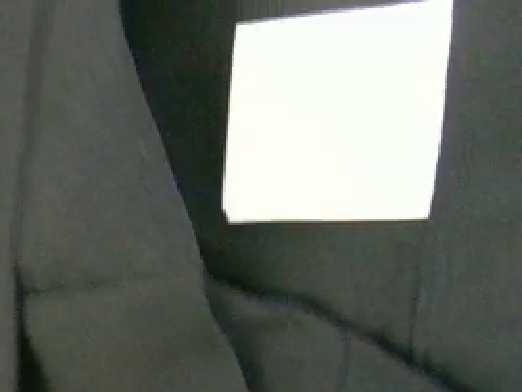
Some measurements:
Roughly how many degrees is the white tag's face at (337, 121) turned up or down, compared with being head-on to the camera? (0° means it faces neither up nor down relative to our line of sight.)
6° up
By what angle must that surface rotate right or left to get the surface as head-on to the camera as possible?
0°
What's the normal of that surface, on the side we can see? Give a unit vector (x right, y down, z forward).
[-0.07, -0.05, -1.00]
